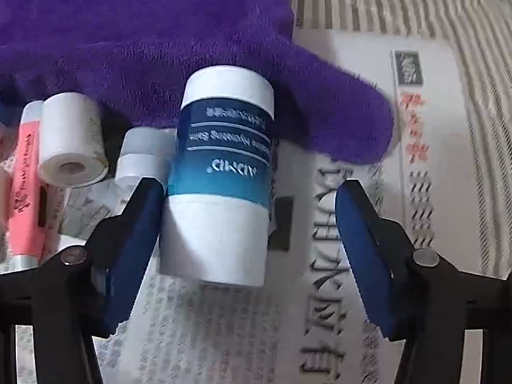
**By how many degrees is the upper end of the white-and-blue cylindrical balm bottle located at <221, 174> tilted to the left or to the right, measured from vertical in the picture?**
Right by 5 deg.

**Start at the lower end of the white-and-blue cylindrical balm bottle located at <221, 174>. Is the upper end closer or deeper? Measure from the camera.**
Deeper.

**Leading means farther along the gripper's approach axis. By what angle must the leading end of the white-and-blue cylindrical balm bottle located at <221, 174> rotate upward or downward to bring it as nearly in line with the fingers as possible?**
Turn it down by 45 deg.

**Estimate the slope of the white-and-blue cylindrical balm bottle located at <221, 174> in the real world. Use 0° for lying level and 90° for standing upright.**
6 deg.

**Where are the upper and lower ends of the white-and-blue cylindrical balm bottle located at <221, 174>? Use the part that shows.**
<231, 66> and <212, 282>

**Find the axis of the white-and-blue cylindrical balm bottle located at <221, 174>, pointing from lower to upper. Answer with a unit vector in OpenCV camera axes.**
[0.05, -0.97, 0.24]

